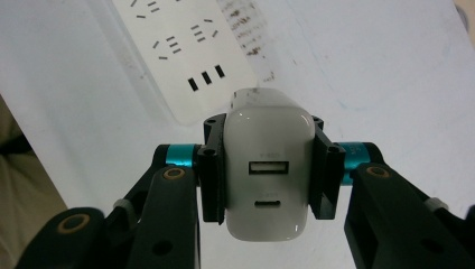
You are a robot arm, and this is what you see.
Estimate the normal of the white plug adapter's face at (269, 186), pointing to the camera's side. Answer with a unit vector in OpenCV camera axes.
(0.01, 0.25, -0.97)
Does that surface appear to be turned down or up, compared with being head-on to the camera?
Down.
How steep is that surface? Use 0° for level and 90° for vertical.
18°.
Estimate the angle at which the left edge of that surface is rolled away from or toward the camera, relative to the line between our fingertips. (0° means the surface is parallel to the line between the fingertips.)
0°.
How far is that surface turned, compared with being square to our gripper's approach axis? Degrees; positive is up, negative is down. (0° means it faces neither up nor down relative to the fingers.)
3
